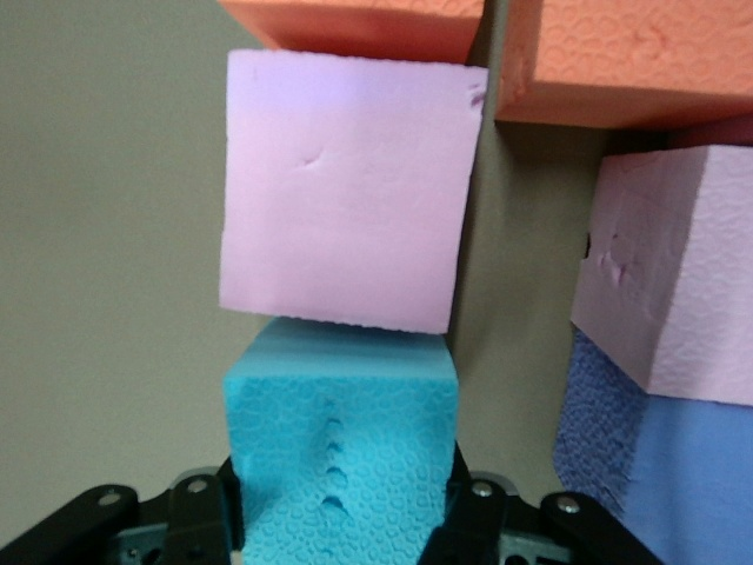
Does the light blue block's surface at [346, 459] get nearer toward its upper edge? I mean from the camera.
yes
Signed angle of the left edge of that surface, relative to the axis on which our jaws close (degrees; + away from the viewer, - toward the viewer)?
1
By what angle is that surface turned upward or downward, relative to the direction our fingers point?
6 deg down
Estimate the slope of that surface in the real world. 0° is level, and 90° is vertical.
4 deg
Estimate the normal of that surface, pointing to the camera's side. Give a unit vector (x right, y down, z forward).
[-0.02, 0.18, -0.98]
